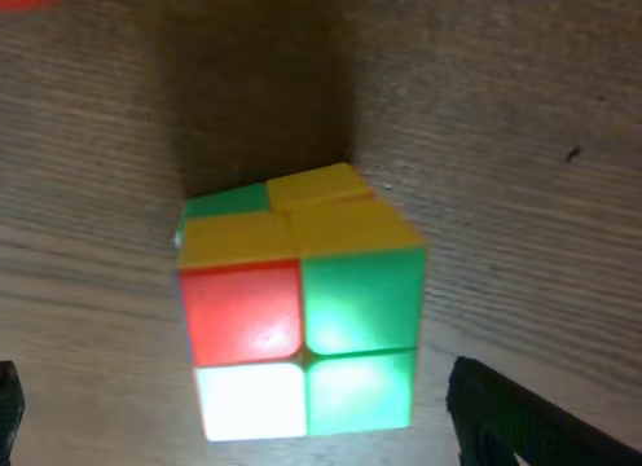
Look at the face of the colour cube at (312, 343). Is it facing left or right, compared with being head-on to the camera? right
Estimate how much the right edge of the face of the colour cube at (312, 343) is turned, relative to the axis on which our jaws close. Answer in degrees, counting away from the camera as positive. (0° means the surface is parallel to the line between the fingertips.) -1
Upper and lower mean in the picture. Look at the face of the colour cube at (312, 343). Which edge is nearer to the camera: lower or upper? the upper edge
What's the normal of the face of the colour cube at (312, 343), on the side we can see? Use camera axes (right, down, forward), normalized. x=0.18, y=0.40, z=-0.90
